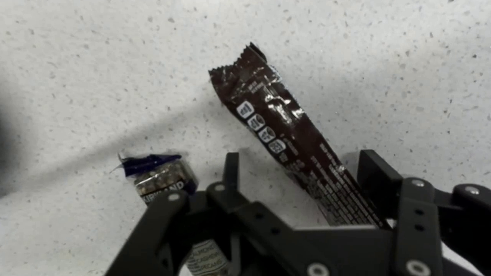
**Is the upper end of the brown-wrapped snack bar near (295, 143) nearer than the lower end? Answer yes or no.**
Yes.

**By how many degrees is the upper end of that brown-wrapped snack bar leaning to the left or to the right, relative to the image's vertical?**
Left by 38°.

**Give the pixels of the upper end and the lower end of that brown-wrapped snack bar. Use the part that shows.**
(228, 55) and (370, 239)

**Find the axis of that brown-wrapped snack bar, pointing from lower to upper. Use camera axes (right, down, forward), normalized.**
[-0.62, -0.77, -0.14]

